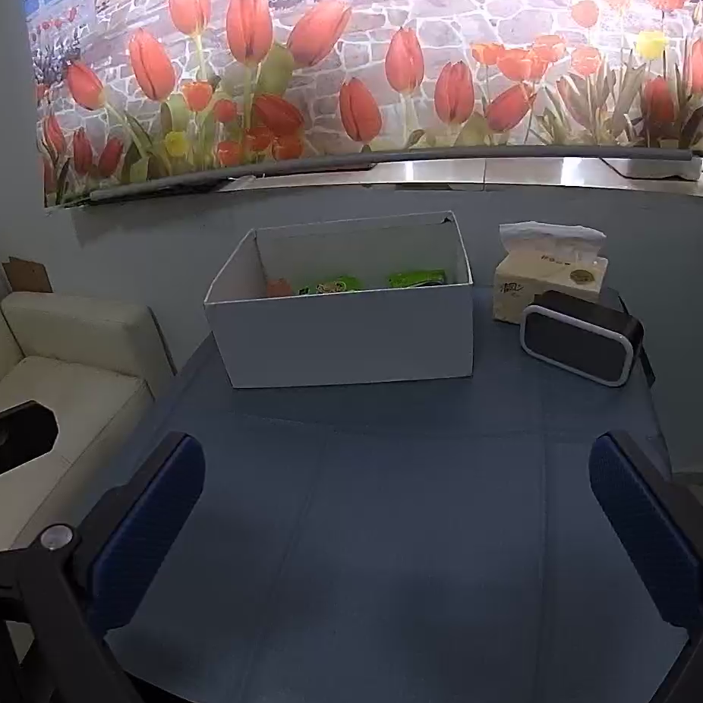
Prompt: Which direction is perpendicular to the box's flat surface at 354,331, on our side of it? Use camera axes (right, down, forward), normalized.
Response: (-0.07, 0.61, -0.79)

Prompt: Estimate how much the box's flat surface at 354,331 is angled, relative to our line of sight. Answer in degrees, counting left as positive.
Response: 5

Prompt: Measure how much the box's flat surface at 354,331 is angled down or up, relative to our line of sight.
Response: 35° down

